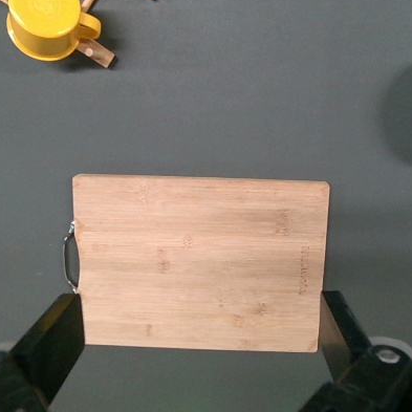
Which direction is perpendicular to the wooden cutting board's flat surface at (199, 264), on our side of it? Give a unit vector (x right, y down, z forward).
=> (-0.08, 0.26, -0.96)
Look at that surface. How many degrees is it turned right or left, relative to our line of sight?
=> 6° left
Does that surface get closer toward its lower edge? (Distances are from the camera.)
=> No
